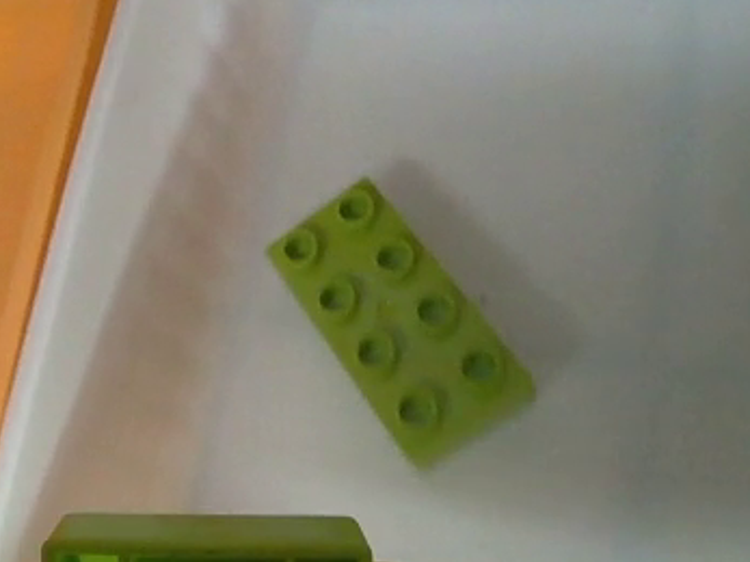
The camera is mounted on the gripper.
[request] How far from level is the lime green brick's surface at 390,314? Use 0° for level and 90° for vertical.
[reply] 5°
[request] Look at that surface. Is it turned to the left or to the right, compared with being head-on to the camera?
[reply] left
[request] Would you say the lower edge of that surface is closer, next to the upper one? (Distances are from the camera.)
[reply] yes
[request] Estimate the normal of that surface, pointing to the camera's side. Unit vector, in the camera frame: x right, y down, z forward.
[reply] x=-0.18, y=-0.26, z=-0.95
